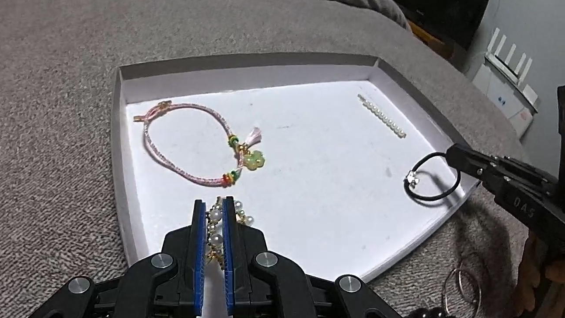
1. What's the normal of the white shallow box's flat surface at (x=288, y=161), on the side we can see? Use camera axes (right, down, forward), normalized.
(0.29, -0.64, -0.71)
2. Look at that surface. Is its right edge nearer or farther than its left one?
farther
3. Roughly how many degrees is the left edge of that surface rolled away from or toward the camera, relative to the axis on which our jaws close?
toward the camera by 5°
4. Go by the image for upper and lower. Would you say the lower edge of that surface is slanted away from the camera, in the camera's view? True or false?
false
